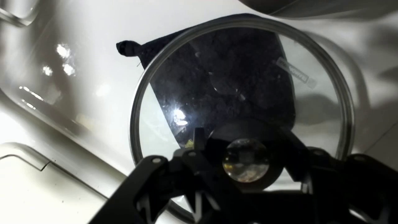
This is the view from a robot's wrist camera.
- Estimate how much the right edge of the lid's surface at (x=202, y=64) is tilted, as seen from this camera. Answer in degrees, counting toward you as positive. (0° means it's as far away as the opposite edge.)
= 2
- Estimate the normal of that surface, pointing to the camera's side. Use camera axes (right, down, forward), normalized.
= [-0.06, 0.18, -0.98]
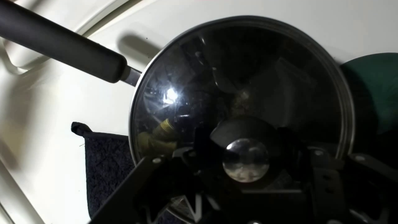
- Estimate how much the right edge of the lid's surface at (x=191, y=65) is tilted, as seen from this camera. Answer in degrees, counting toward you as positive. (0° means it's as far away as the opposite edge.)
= 4
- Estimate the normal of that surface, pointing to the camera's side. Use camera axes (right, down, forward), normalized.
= [-0.04, 0.04, -1.00]
